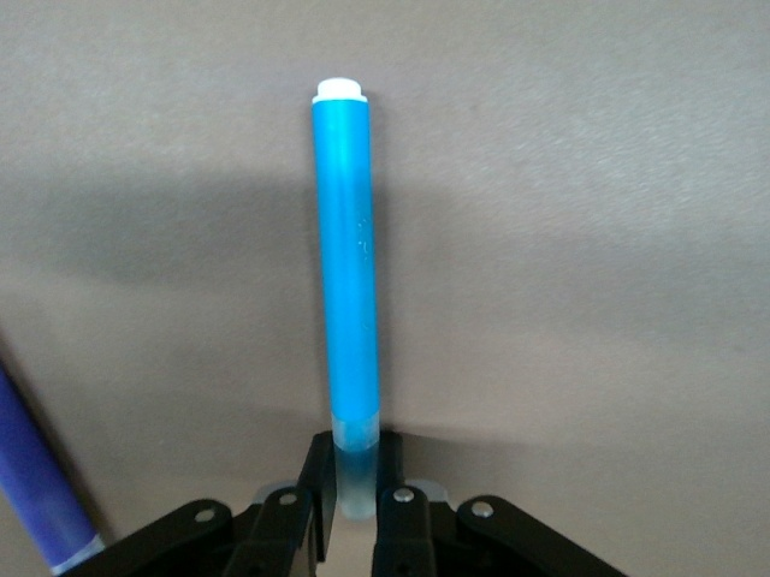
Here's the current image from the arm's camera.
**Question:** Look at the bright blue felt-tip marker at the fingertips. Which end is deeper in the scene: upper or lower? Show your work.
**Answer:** Ends: upper (336, 78); lower (363, 519)
Axis, lower to upper (right, down, forward): (-0.04, -0.97, -0.24)
Result: the lower end

